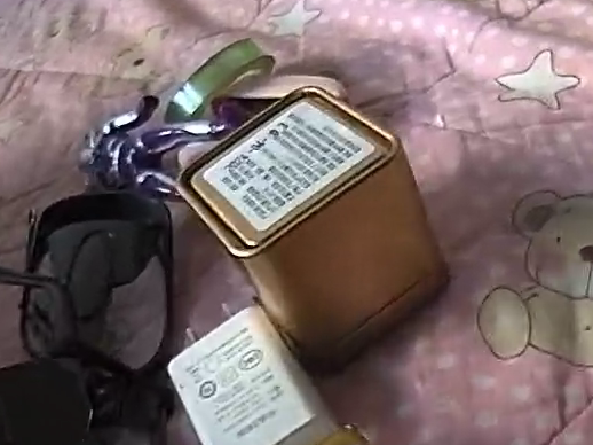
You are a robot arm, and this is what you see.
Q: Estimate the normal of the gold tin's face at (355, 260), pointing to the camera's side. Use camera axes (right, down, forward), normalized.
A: (0.43, 0.43, -0.79)
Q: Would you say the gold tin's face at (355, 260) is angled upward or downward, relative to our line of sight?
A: down
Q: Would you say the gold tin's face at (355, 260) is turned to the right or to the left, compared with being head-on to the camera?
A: right
